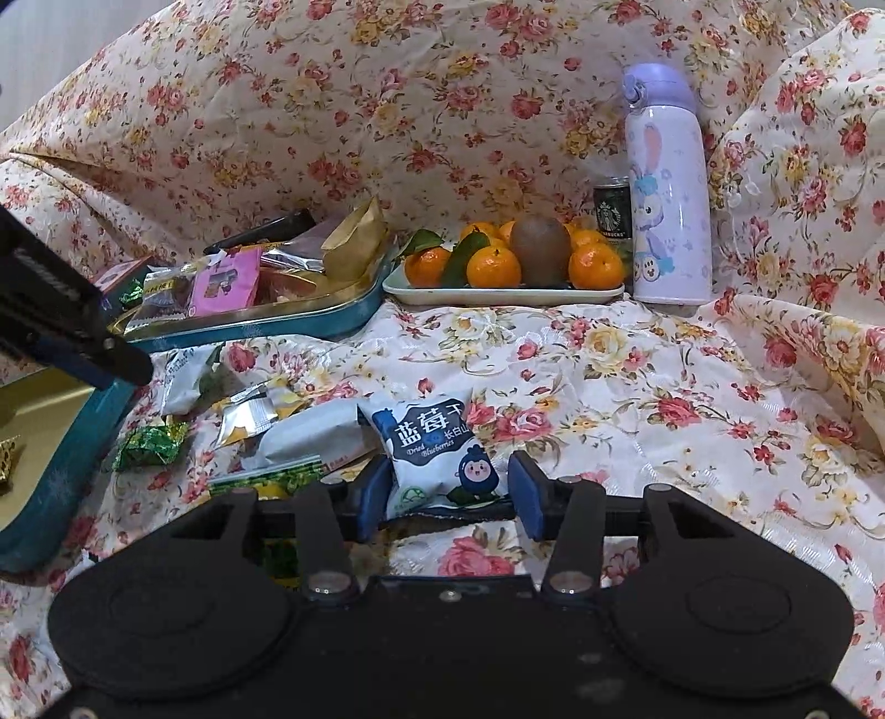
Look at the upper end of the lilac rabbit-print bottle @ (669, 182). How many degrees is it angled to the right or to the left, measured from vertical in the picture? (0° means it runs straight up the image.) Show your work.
Ends: upper (651, 62); lower (673, 305)
Result: 5 degrees to the left.
